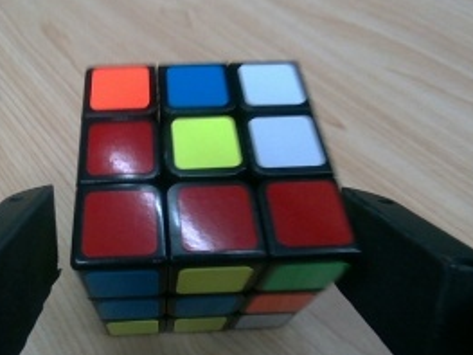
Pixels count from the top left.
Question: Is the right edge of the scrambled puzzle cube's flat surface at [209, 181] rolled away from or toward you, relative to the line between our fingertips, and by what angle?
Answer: toward by 1°

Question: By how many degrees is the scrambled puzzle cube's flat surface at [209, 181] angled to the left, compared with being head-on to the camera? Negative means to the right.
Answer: -8

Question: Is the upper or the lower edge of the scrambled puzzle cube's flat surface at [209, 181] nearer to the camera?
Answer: lower

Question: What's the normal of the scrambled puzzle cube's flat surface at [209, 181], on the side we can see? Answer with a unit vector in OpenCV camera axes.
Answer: (0.17, -0.53, -0.83)

